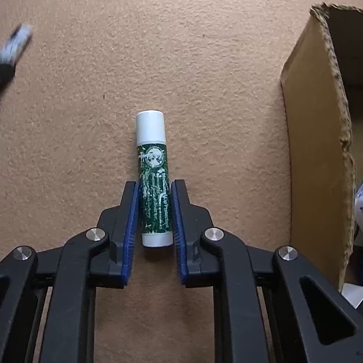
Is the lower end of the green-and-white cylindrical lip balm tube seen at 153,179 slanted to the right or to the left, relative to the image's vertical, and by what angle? To the right by 4 degrees.
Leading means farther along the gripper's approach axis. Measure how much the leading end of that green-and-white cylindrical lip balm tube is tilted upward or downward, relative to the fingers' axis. Upward by 55 degrees.
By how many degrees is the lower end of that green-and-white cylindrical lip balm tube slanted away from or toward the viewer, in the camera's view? Toward the viewer by 8 degrees.
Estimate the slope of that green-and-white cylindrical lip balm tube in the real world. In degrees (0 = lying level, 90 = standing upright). 2 degrees.
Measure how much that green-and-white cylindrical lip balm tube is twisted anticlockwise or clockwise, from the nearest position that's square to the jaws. Anticlockwise by 5 degrees.
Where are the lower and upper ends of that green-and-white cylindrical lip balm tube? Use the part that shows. 158,247 and 149,110
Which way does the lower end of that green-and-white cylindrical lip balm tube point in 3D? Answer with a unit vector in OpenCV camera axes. x=0.10, y=0.99, z=-0.11
